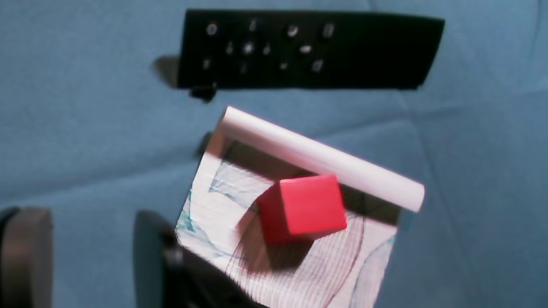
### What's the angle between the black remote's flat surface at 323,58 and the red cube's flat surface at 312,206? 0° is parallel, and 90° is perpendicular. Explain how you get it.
Normal (right, down, forward): (0.38, 0.35, -0.85)
Other normal: (0.36, -0.29, -0.89)
Result: 37 deg.

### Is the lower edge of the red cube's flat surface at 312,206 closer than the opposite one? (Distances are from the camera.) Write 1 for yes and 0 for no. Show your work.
Normal (right, down, forward): (0.36, -0.29, -0.89)
Result: 1

